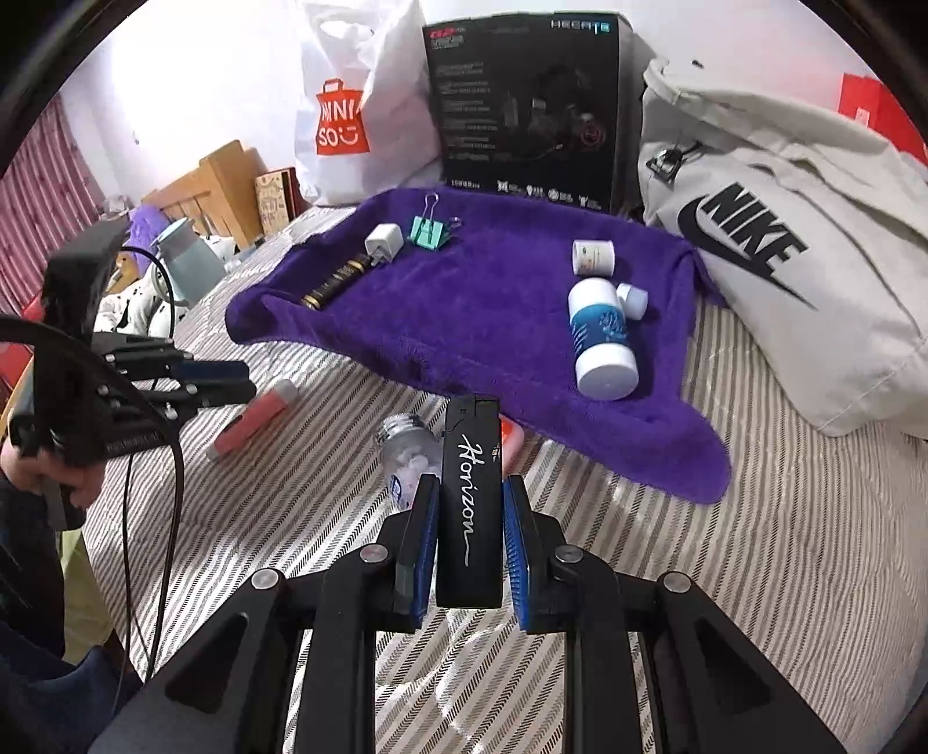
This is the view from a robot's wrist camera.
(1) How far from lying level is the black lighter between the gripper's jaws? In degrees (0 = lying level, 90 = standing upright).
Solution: 6 deg
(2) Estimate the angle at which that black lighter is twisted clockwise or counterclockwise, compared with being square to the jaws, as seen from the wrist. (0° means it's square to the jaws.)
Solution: clockwise by 1 deg
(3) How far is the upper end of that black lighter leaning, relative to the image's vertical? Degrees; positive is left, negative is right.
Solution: -1
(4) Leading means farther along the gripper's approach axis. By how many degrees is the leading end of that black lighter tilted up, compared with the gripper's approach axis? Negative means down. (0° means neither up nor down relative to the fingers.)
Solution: 46
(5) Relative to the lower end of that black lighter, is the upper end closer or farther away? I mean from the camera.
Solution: farther away
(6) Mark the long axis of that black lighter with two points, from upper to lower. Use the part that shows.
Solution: <471, 395> and <469, 609>
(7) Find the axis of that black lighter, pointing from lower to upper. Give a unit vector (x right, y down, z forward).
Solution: (0.02, -0.85, 0.53)
